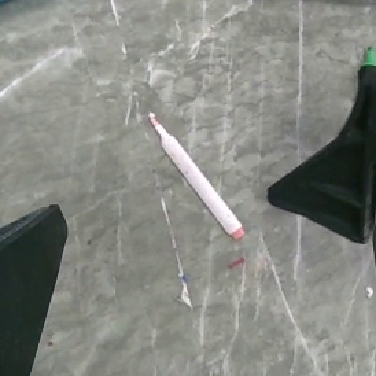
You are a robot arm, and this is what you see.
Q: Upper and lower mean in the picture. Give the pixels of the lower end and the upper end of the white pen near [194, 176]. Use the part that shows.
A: [241, 237] and [148, 114]
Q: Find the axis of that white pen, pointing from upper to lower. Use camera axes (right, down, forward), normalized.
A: x=0.60, y=0.79, z=0.06
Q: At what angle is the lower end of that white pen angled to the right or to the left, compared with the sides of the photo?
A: 37 degrees right
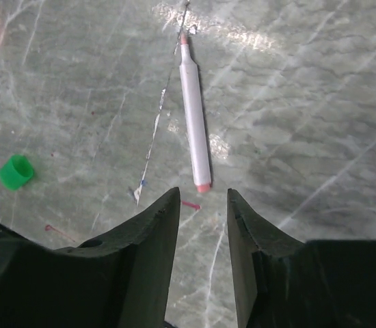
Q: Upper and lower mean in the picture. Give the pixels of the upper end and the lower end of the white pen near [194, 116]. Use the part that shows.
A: [183, 32] and [204, 192]
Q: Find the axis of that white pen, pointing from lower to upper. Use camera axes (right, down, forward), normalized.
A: x=-0.14, y=-0.97, z=-0.21
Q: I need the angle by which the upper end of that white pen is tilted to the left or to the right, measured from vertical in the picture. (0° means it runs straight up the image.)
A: 8 degrees left
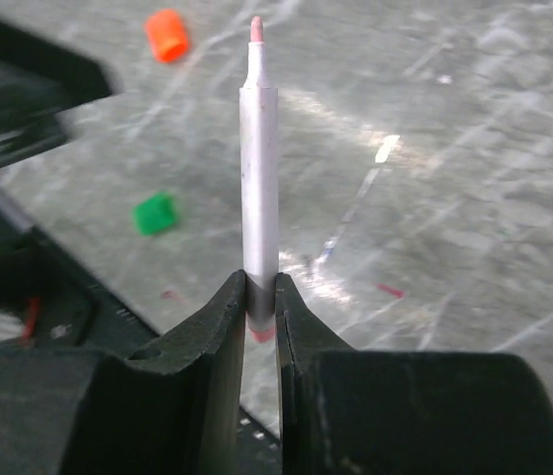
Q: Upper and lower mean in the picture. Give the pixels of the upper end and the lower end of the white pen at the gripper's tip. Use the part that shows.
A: [258, 17] and [261, 341]
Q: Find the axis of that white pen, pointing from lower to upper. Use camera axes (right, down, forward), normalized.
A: x=0.00, y=-0.96, z=-0.26
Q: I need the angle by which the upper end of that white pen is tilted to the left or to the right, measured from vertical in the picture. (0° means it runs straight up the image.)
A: 1 degree left
